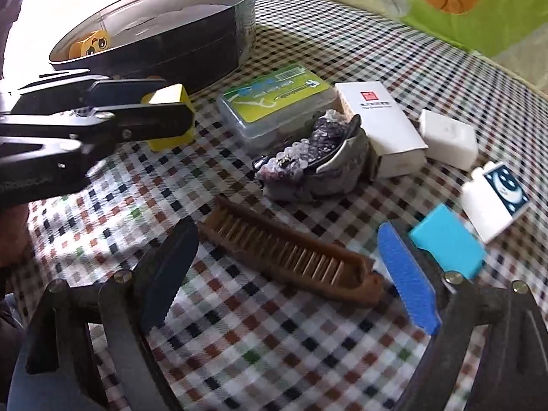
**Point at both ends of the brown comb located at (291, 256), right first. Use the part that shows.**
(383, 290) and (203, 213)

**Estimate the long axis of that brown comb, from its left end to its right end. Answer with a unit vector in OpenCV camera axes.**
[0.88, 0.37, -0.28]

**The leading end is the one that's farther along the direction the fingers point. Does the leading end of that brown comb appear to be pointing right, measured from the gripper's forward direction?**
No.

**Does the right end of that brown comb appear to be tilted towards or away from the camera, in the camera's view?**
Towards.

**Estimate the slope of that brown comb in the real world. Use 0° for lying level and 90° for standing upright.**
2°.

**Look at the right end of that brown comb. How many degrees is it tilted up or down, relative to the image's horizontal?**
23° down.

